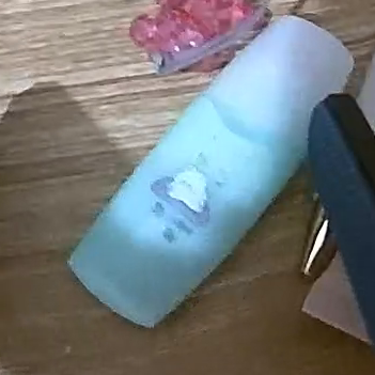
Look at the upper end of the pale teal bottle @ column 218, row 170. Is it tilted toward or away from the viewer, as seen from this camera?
Away.
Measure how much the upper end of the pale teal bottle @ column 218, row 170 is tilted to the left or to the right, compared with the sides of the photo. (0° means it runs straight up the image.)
39 deg right.
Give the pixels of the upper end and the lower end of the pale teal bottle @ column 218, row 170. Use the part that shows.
column 325, row 30 and column 104, row 304
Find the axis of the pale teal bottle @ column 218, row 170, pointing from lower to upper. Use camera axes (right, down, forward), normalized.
(0.61, -0.75, 0.24)
